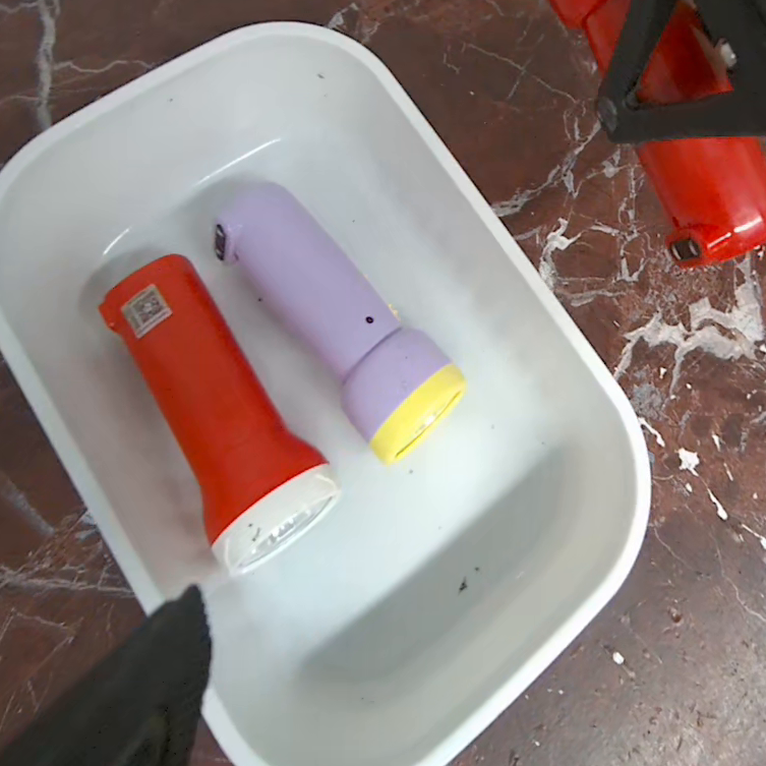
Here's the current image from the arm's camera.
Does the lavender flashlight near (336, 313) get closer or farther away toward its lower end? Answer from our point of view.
closer
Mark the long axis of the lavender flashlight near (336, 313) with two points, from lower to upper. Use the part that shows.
(433, 426) and (236, 195)
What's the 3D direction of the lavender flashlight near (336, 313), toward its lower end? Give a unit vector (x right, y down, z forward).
(0.65, 0.71, -0.26)
